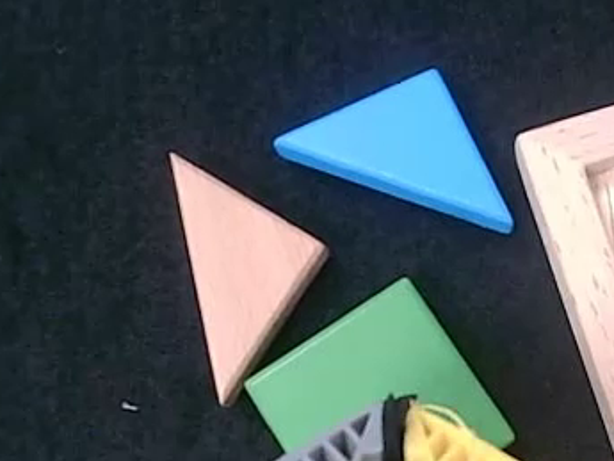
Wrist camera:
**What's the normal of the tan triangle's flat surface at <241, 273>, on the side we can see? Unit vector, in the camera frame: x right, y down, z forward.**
x=-0.19, y=-0.22, z=-0.96

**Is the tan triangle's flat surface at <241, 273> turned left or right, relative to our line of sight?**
Left.

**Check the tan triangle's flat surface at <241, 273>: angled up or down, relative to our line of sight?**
Up.

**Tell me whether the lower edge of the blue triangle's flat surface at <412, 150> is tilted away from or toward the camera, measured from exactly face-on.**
Toward the camera.

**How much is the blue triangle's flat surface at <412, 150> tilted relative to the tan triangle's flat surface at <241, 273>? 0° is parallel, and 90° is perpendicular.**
2 degrees.

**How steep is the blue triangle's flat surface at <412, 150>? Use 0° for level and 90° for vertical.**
2 degrees.

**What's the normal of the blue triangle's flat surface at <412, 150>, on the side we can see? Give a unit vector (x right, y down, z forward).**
x=-0.22, y=-0.22, z=-0.95

